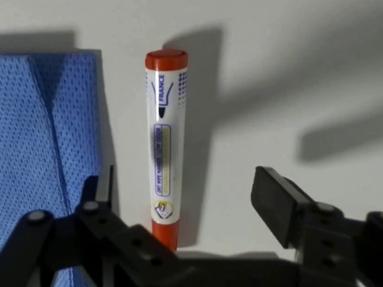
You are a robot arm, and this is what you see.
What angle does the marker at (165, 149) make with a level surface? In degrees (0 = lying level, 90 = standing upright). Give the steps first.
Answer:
Ends: lower (165, 250); upper (166, 49)
Axis, upper to lower (right, down, forward): x=-0.04, y=0.88, z=0.48
Up: x=-0.04, y=0.45, z=-0.89
Result: 2°
